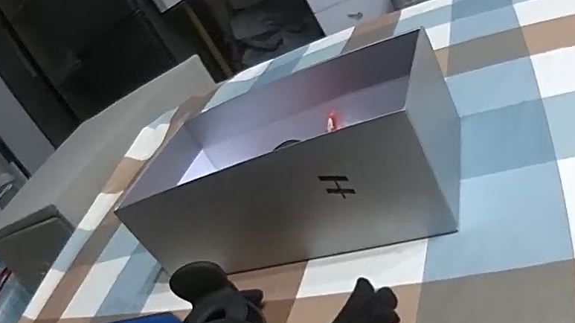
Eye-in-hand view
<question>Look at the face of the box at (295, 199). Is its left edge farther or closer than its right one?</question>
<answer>farther</answer>
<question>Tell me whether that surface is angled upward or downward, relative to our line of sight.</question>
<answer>down</answer>
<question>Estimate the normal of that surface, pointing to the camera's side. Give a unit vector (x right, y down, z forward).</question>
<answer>x=-0.29, y=0.58, z=-0.76</answer>
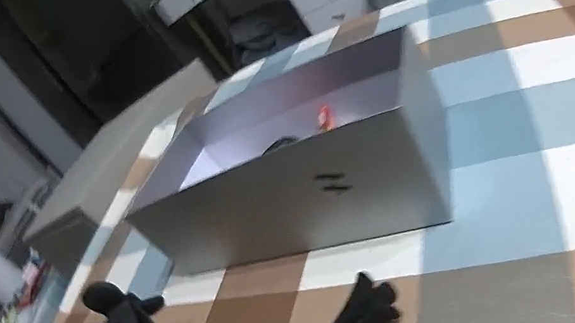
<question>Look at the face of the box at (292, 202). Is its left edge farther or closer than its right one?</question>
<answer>farther</answer>
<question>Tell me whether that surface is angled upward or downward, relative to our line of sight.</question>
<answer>down</answer>
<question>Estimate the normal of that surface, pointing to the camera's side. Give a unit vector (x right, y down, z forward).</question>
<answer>x=-0.26, y=0.63, z=-0.73</answer>
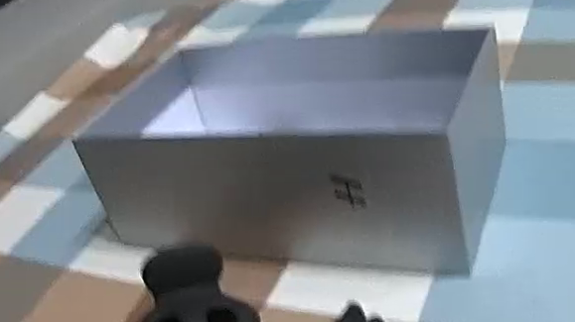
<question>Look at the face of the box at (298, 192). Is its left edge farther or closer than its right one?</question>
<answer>farther</answer>
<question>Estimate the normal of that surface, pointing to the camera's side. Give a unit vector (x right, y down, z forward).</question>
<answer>x=-0.42, y=0.55, z=-0.72</answer>
